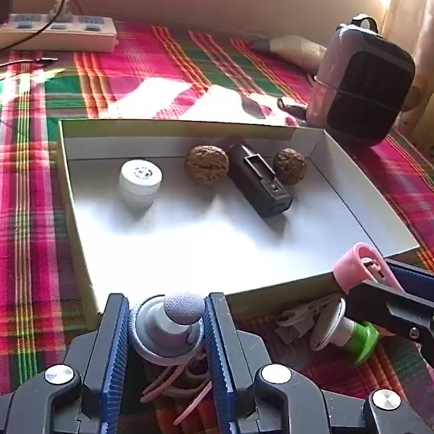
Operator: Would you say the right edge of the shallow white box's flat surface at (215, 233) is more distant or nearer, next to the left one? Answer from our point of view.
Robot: more distant
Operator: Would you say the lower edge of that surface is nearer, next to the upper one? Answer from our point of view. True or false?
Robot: true
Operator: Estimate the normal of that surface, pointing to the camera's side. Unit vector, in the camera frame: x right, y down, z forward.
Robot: (0.32, -0.66, -0.67)
